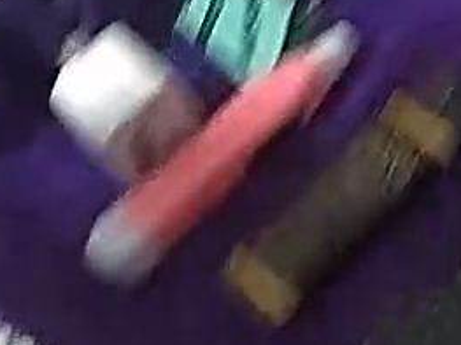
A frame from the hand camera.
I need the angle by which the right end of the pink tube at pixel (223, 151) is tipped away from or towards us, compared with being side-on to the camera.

away by 7°

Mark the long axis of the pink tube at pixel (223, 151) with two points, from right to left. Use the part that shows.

(354, 30) and (95, 272)

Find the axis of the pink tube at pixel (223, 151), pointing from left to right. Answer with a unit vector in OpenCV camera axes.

[0.73, -0.68, 0.11]

